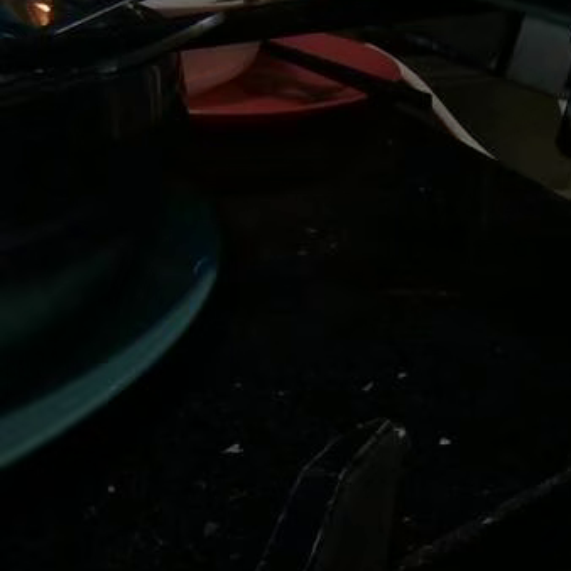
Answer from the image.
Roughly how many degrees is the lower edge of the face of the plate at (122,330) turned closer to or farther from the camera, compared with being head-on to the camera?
closer to the camera by 54°
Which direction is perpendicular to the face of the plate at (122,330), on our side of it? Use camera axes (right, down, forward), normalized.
(-0.03, -0.84, -0.54)
